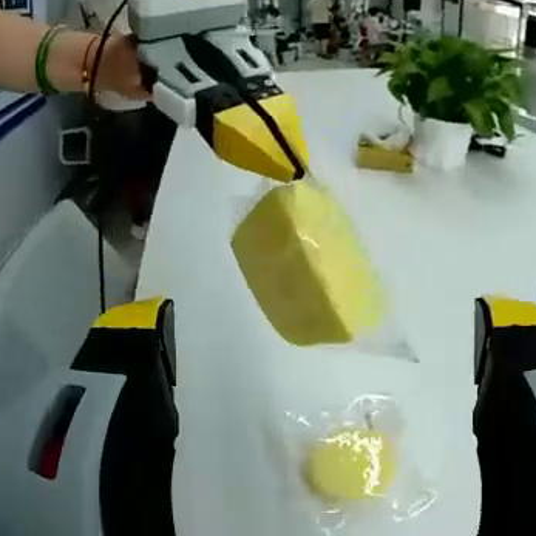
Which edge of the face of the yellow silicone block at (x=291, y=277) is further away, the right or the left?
left

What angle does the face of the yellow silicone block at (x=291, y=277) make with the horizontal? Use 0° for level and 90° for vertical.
78°

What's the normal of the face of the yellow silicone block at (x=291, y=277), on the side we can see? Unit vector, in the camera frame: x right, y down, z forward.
(-0.77, 0.35, -0.54)

